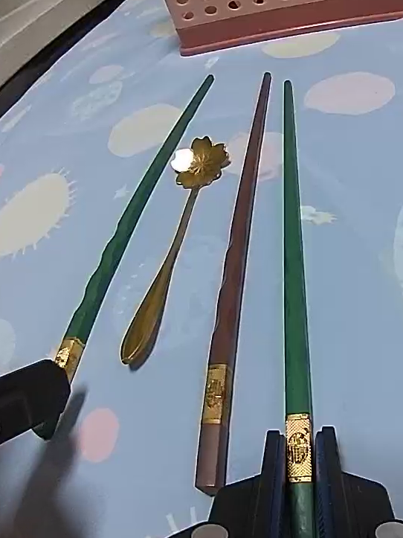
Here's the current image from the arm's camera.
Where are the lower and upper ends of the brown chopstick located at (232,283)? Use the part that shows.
(208,494) and (268,74)
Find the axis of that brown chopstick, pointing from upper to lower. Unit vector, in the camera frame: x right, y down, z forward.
x=-0.15, y=0.76, z=-0.63
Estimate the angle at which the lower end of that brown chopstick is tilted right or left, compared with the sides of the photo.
8 deg left
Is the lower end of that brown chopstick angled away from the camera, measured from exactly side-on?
no
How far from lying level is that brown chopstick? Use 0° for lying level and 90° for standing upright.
1 deg
